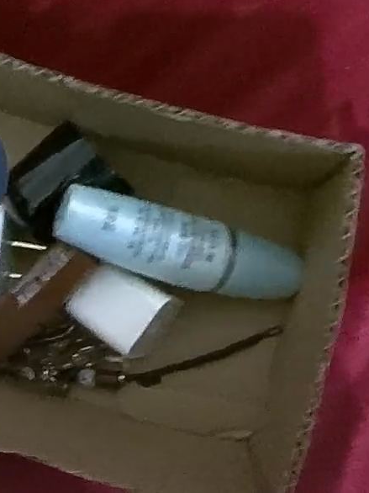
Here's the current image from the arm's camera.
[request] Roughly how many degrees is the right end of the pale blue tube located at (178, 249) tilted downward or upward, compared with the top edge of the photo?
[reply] 18 degrees down
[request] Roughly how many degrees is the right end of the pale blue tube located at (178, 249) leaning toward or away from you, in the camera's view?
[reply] 18 degrees away
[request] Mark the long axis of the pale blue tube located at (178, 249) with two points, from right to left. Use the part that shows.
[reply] (301, 282) and (59, 205)
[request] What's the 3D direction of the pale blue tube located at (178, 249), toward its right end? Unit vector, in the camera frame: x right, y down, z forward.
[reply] [0.91, 0.30, 0.30]
